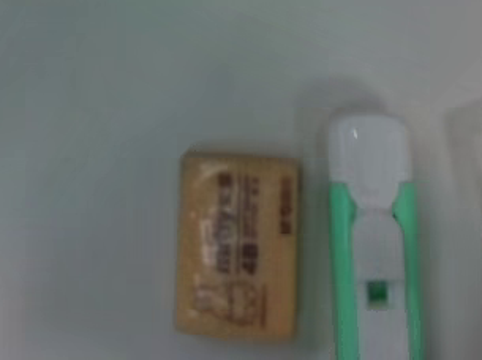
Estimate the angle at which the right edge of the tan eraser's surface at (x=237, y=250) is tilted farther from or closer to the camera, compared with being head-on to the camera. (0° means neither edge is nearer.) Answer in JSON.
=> {"direction": "closer", "degrees": 1}
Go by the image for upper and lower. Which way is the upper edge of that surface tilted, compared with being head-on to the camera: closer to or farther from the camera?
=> Closer
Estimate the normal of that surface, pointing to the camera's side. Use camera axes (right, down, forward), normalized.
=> [-0.02, 0.08, -1.00]
